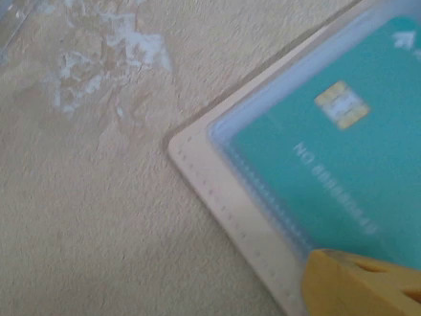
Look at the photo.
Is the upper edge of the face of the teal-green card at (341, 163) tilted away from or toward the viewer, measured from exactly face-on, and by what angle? 4 deg away
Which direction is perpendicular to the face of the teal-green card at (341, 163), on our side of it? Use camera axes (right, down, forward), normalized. x=-0.13, y=-0.09, z=-0.99
